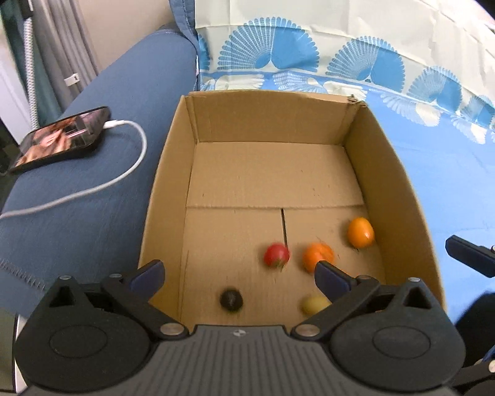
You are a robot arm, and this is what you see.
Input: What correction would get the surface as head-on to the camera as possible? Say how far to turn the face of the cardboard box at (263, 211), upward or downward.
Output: turn it downward by 30°
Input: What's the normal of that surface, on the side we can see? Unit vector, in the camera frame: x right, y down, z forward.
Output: x=0.01, y=-0.54, z=-0.84
